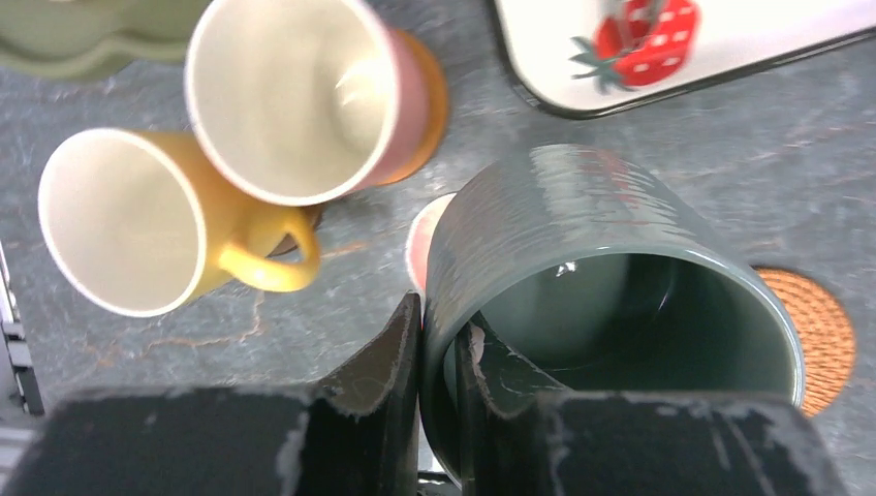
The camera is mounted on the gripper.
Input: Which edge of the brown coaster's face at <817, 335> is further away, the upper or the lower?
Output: lower
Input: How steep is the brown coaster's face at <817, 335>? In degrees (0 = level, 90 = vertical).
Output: 2 degrees
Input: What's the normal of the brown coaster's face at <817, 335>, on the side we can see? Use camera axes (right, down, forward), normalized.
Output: x=-0.18, y=0.20, z=-0.96
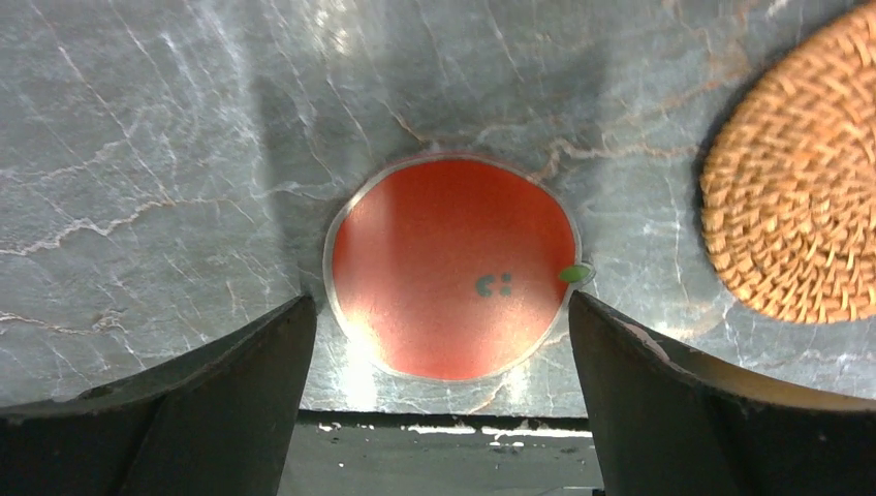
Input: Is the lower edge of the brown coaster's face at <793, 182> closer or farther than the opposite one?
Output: farther
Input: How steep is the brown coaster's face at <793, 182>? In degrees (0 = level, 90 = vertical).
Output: 2 degrees
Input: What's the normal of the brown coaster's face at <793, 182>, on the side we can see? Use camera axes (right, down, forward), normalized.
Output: x=0.01, y=0.48, z=-0.88
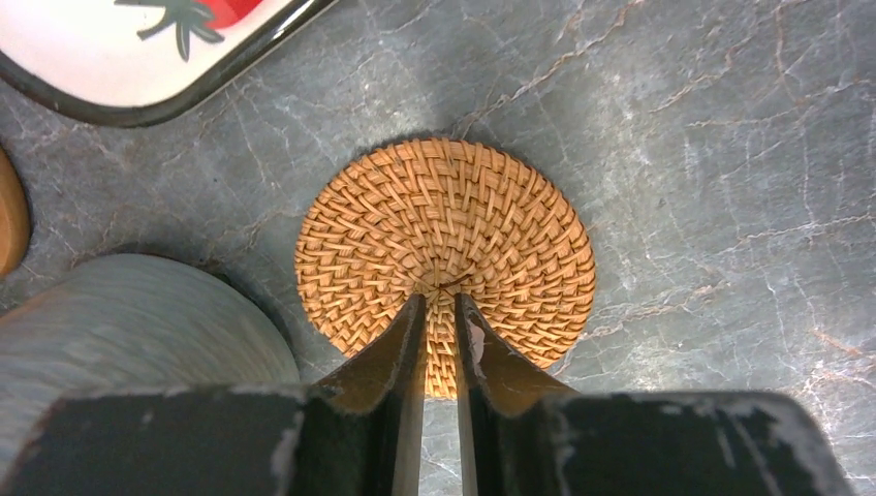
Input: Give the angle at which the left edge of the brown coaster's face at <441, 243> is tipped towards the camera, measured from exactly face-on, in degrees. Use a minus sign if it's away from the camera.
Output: -6
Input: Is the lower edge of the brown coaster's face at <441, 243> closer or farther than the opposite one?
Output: farther
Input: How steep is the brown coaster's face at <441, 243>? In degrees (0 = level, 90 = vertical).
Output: 1 degree
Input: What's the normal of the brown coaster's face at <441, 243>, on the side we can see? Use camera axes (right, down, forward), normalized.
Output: x=-0.10, y=0.45, z=-0.89
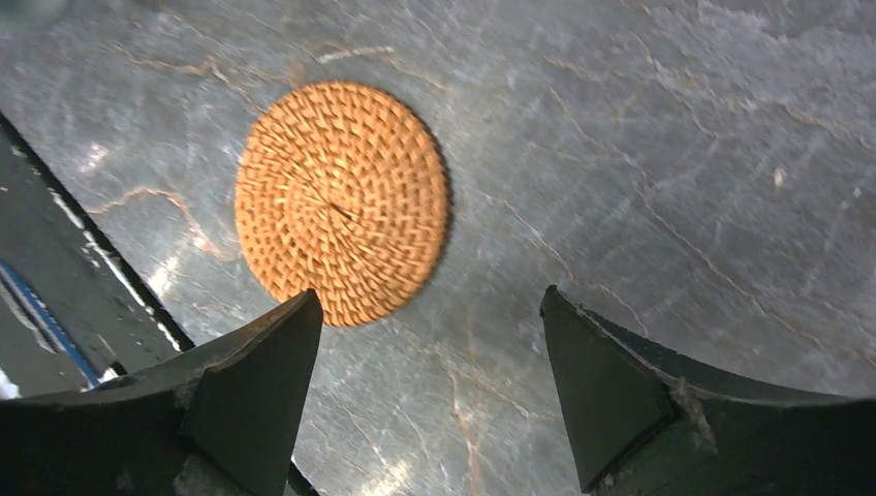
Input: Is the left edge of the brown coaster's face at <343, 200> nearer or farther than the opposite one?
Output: farther
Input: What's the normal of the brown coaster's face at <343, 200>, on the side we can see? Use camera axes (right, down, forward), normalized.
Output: x=-0.29, y=0.09, z=-0.95
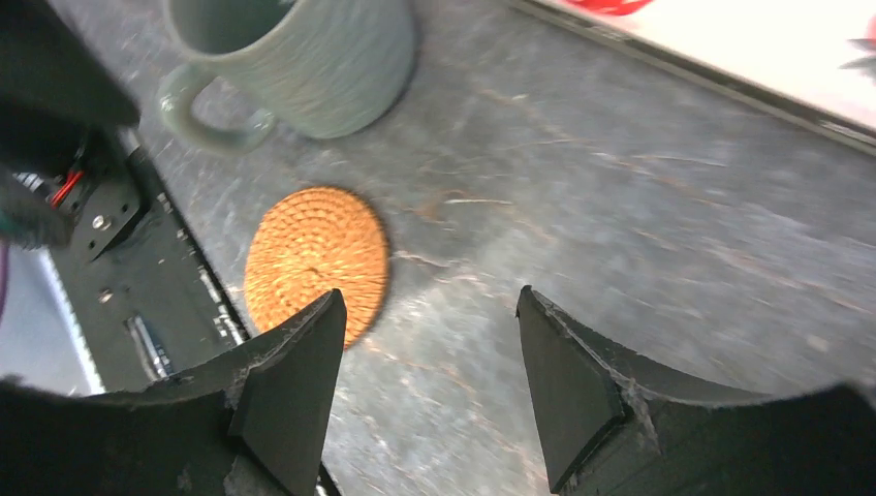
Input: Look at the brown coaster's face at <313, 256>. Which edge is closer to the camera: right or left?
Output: right
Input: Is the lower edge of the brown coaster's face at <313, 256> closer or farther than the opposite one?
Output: closer
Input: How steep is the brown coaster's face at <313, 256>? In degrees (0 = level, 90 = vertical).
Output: 2 degrees
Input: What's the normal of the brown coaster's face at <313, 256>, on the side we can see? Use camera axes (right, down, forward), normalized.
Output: x=-0.35, y=-0.16, z=-0.92
